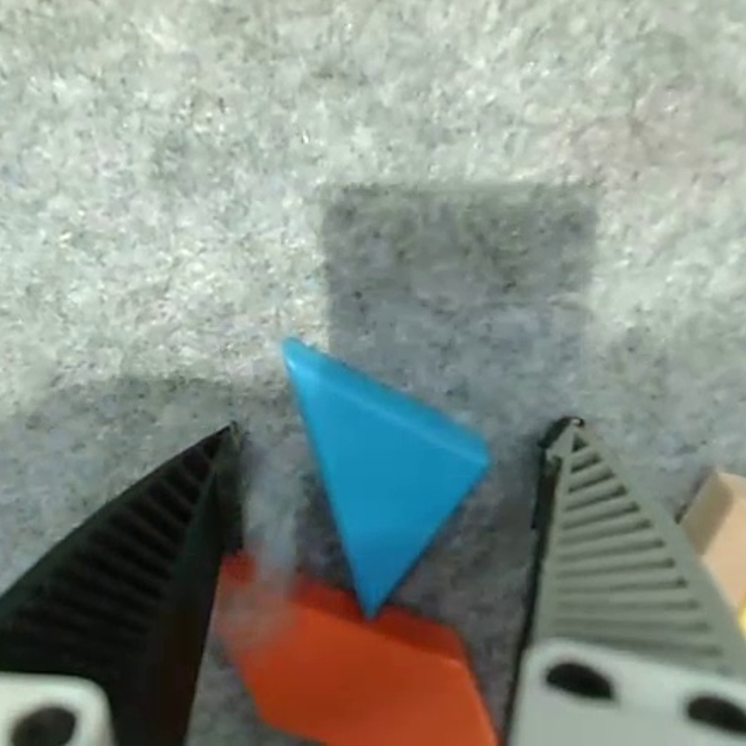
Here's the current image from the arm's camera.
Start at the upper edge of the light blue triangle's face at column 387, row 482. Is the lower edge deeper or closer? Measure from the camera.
Deeper.

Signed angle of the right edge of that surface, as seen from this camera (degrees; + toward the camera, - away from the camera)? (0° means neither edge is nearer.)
-2

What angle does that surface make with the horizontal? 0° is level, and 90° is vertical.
5 degrees.

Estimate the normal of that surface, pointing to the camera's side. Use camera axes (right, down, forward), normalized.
(0.02, 0.36, -0.93)

